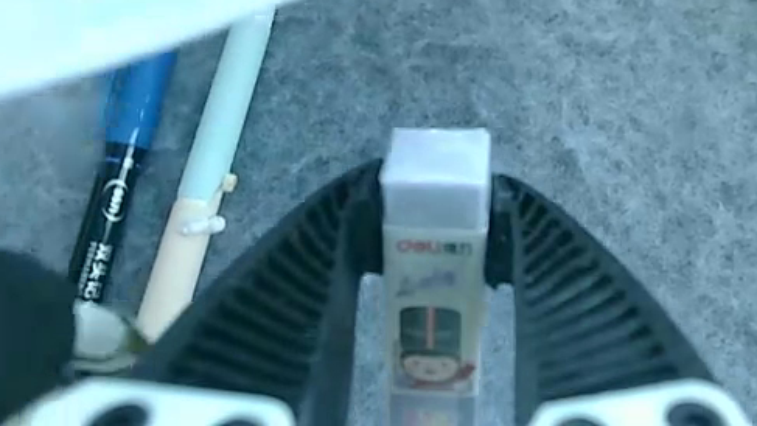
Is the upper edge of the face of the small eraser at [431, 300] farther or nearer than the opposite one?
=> nearer
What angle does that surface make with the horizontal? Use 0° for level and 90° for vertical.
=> 46 deg
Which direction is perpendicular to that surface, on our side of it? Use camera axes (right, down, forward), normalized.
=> (-0.13, 0.59, -0.80)
